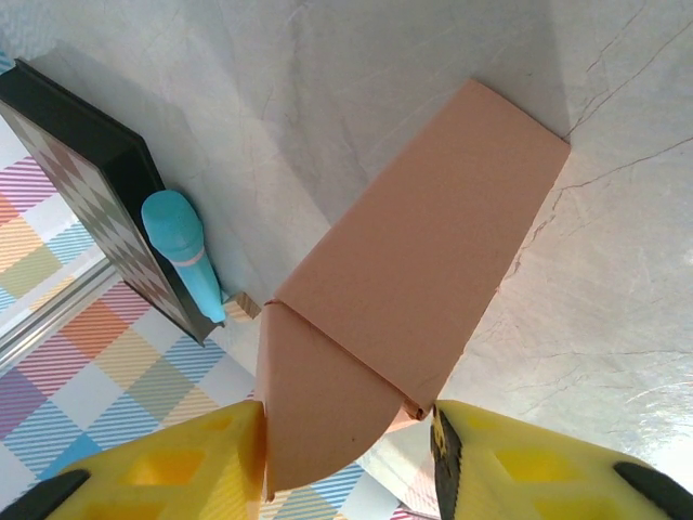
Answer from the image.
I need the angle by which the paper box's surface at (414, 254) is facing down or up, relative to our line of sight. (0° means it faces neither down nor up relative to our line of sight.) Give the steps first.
Normal (right, down, forward): [0.22, -0.40, -0.89]
Result: 26° up

